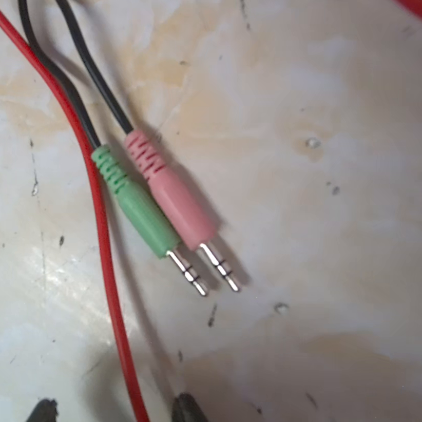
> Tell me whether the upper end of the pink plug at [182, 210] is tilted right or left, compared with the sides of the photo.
Left.
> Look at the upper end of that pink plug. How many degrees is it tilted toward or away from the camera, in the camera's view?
0°.
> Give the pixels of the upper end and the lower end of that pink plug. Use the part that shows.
[128, 133] and [238, 291]
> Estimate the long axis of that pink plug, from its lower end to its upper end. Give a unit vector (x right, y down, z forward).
[-0.59, -0.81, -0.04]
